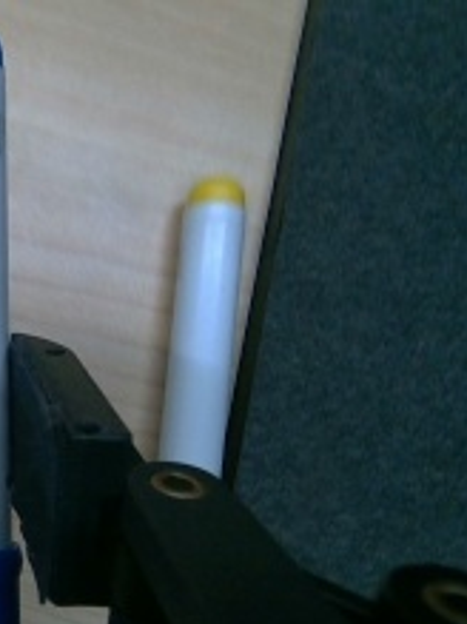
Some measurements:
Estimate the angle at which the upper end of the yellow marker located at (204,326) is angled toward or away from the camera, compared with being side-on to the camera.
Away from the camera by 16°
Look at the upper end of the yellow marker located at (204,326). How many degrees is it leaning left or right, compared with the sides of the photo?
Right by 5°
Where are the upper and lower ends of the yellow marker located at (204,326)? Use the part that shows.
(217,177) and (191,471)
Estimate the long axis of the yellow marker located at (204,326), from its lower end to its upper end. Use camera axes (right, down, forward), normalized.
x=0.06, y=-0.95, z=0.29
